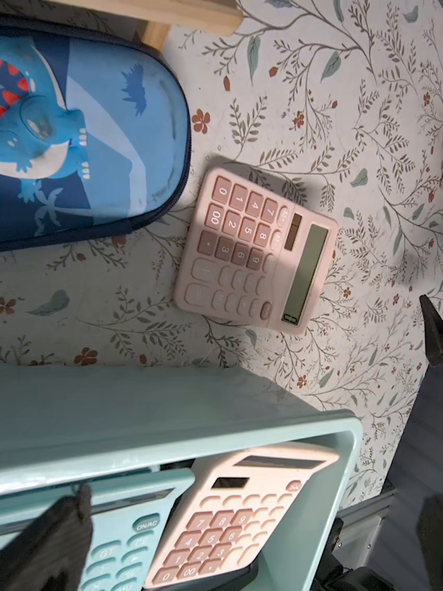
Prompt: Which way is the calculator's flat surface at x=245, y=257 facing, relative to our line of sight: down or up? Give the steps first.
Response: Normal (right, down, forward): [0.41, 0.26, -0.87]
Result: Down.

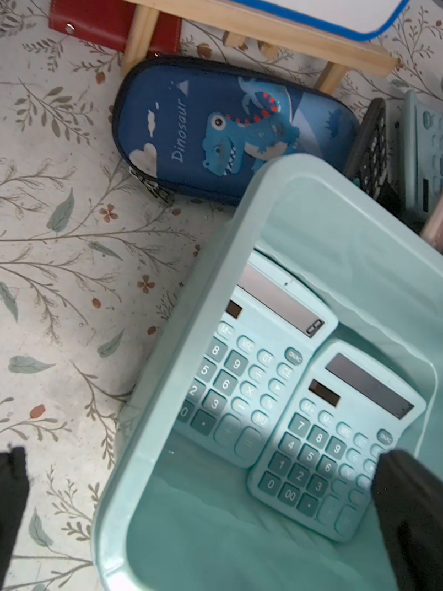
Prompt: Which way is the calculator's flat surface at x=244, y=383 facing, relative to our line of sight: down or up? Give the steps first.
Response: Normal (right, down, forward): [0.31, 0.11, -0.94]
Result: Down.

